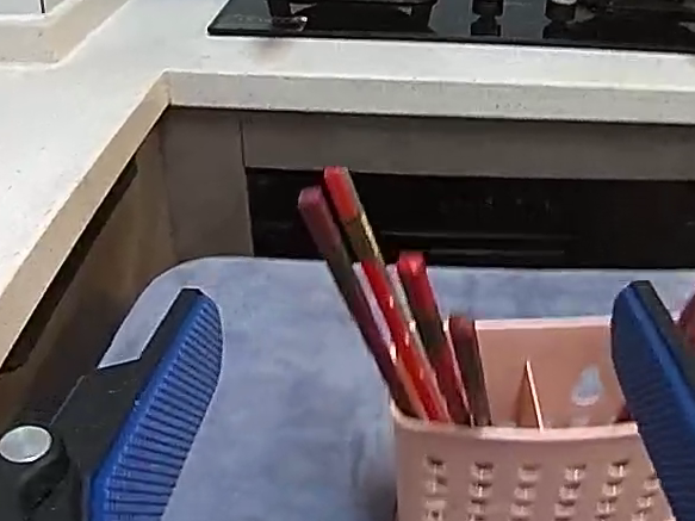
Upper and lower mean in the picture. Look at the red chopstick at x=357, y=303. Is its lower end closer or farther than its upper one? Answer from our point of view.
Farther.

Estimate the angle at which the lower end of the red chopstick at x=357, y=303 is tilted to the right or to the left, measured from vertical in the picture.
25° right.

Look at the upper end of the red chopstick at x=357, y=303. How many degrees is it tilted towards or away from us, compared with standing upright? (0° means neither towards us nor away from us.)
2° away.

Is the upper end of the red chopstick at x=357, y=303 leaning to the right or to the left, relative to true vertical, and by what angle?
18° left.

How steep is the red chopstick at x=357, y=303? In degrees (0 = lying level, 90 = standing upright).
72°.

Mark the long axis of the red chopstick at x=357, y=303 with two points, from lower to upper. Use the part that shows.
x=412, y=416 and x=305, y=188

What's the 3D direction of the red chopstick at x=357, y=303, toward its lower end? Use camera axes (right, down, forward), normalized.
[0.34, 0.76, 0.55]

